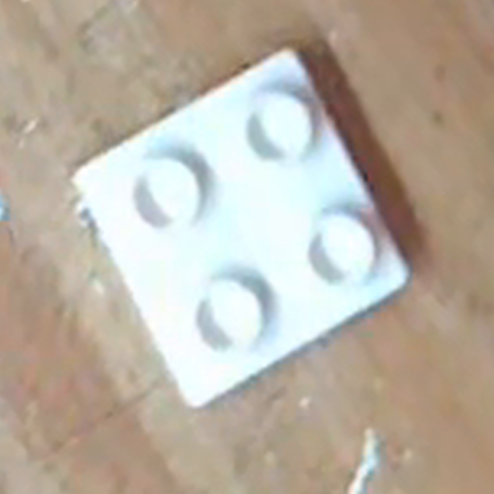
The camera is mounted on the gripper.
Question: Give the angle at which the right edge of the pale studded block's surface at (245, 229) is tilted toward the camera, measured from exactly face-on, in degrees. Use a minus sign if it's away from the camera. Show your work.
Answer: Normal (right, down, forward): x=0.14, y=-0.04, z=-0.99
Result: -8

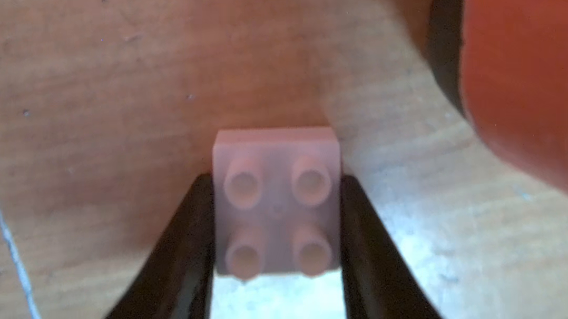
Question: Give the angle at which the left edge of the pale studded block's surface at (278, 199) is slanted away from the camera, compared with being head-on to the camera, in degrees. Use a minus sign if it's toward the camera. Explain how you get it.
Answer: Normal (right, down, forward): x=-0.04, y=0.35, z=-0.94
Result: 4

